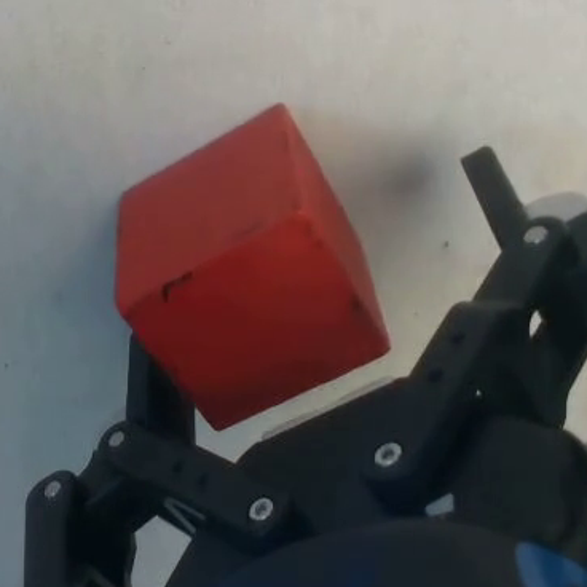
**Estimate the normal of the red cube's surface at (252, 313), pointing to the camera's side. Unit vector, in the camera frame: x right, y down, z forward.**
[0.09, 0.53, -0.85]

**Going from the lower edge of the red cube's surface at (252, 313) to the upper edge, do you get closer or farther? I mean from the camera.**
Closer.

